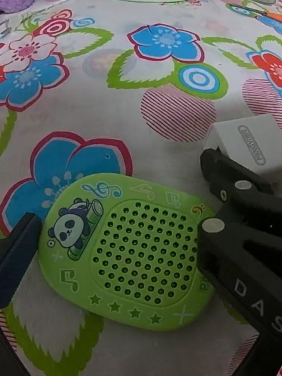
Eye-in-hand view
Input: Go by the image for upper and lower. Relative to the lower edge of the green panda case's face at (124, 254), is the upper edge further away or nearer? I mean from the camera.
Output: further away
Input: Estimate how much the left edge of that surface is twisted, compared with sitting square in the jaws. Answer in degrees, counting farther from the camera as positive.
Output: 1
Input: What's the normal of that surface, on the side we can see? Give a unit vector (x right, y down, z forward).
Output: [0.03, -0.42, -0.91]
